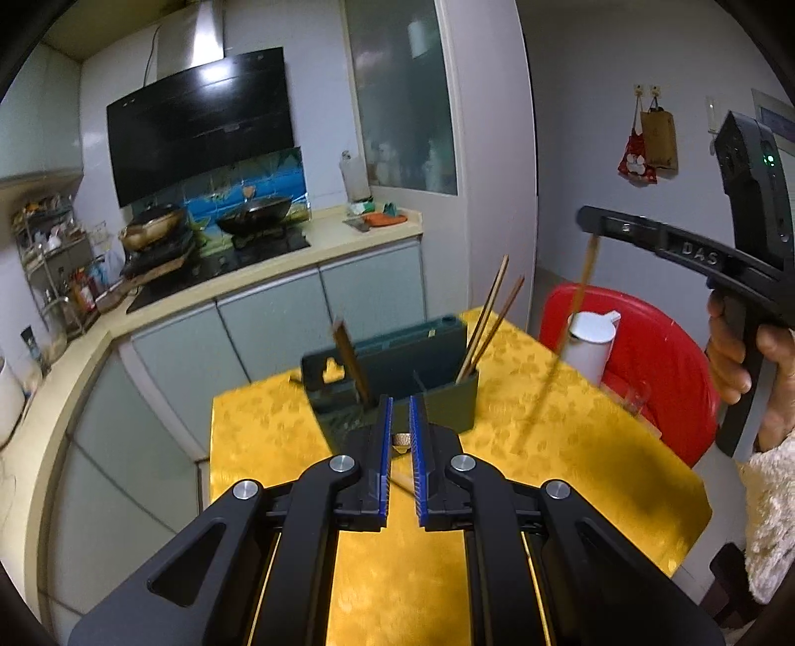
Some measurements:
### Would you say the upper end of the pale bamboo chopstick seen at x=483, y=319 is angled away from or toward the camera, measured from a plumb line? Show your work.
Ends: upper x=507, y=255; lower x=457, y=383
Axis, lower to upper (right, down, forward): (0.35, -0.93, -0.12)
Up: (-0.11, -0.85, -0.52)
Result: away

